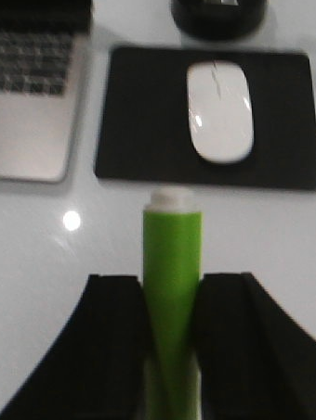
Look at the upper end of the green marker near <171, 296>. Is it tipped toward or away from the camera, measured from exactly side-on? Toward.
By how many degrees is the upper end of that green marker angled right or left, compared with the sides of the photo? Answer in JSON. {"direction": "left", "degrees": 1}
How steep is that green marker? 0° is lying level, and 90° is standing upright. 33°.
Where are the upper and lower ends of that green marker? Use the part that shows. <170, 187> and <172, 419>
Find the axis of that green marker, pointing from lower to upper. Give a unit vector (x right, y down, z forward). [-0.01, -0.99, -0.12]
